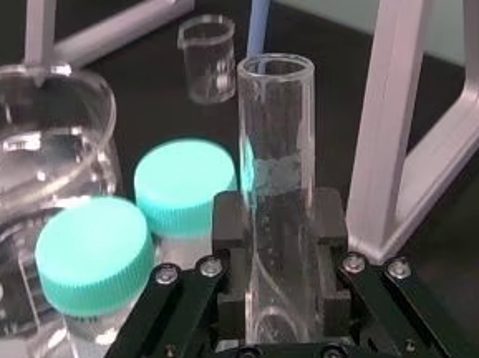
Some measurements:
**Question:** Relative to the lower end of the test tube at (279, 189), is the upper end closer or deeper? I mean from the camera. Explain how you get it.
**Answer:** Ends: upper (279, 53); lower (280, 342)
Axis, lower to upper (right, down, forward): (-0.01, -0.93, -0.37)
Result: Closer.

